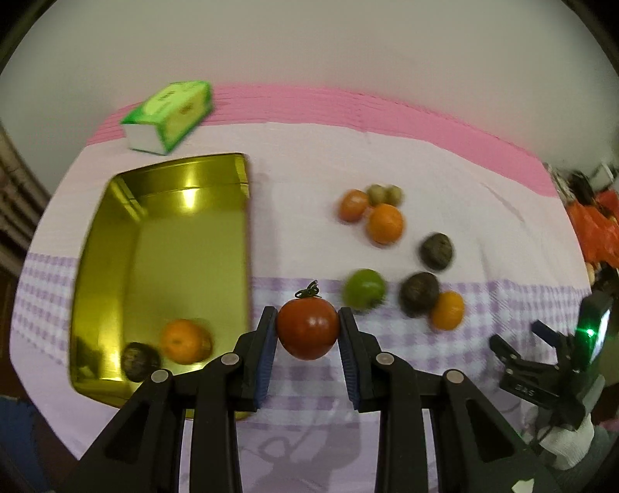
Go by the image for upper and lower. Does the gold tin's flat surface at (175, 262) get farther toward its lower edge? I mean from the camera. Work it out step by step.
Normal (right, down, forward): (0.11, -0.46, -0.88)
Result: No

